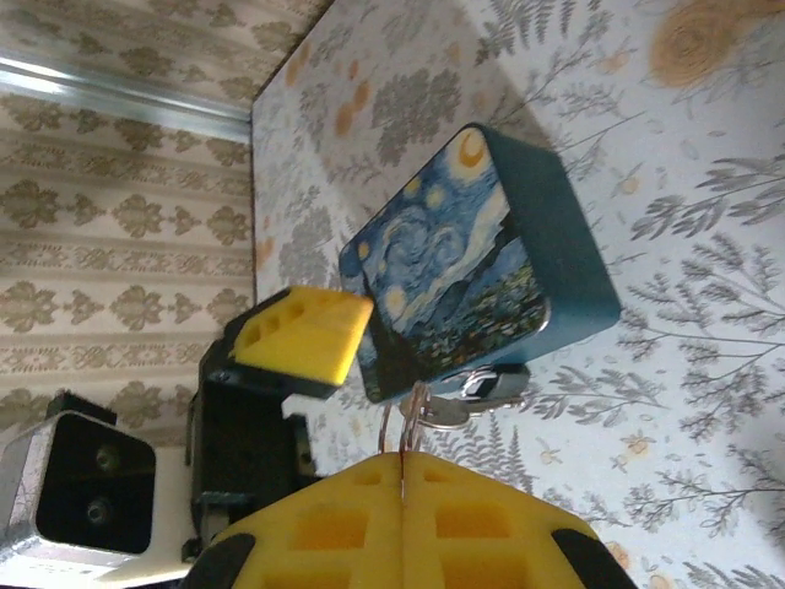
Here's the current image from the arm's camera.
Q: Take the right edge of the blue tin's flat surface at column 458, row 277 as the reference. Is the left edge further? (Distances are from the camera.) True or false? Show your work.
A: Normal (right, down, forward): [-0.80, -0.02, -0.59]
Result: true
